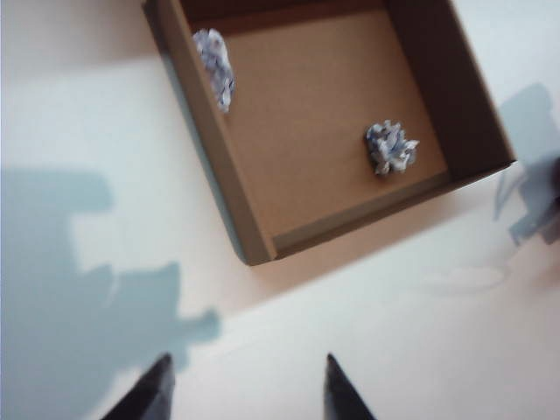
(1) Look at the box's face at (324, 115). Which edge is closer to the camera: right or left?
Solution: Left.
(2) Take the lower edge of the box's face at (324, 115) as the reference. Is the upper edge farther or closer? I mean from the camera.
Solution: Farther.
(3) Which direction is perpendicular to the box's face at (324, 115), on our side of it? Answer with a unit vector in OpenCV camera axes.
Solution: x=0.30, y=-0.15, z=-0.94
